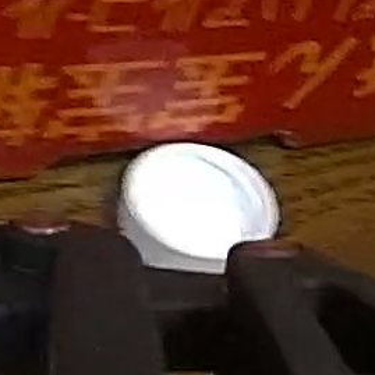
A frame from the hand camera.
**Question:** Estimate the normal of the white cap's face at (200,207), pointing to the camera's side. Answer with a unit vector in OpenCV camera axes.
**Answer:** (0.32, -0.63, -0.71)

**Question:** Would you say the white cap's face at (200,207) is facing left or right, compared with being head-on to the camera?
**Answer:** Right

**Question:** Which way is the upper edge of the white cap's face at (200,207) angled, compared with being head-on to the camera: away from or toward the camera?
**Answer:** Away from the camera

